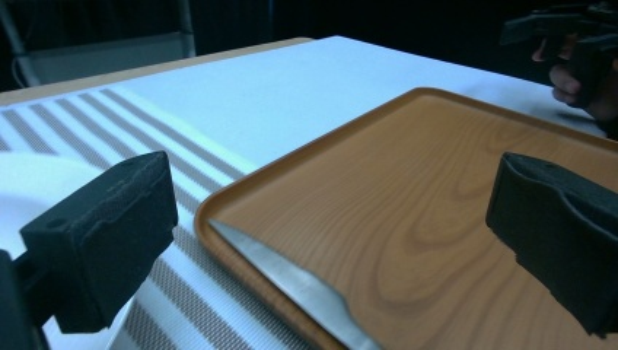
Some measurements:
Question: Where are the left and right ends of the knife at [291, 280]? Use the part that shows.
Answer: [211, 217] and [379, 348]

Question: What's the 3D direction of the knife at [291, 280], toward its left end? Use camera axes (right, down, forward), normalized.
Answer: (-0.77, -0.42, 0.48)

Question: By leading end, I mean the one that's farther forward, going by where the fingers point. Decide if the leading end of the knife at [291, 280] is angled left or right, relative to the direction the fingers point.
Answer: Left

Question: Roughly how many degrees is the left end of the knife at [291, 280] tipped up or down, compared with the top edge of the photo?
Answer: Up by 38°

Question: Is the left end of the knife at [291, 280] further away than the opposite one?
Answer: Yes

